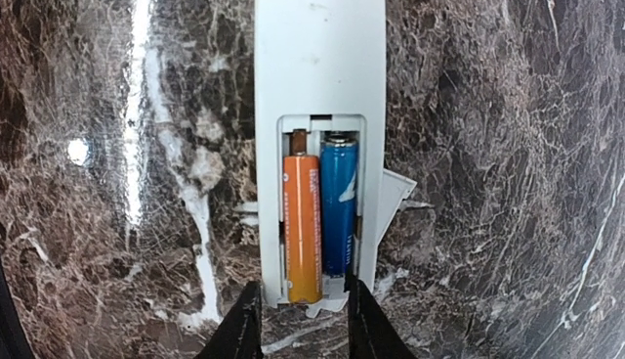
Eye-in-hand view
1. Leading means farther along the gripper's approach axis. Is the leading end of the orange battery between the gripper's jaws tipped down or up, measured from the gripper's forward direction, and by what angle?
Up by 65 degrees
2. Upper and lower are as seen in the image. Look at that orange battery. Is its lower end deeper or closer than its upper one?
Deeper
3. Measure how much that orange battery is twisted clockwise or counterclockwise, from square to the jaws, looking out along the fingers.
Counterclockwise by 1 degree
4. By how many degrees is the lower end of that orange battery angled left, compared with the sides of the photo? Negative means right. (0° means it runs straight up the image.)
-2
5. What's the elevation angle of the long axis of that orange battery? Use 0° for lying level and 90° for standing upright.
8 degrees
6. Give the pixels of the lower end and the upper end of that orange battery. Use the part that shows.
(304,303) and (298,131)
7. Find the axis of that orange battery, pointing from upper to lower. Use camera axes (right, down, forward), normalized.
x=0.03, y=0.98, z=0.18
